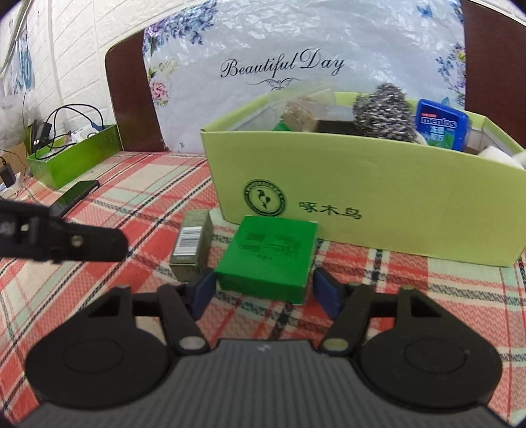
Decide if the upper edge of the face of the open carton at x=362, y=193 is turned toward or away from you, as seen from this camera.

toward me

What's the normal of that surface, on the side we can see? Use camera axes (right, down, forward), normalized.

[-0.39, 0.62, -0.68]

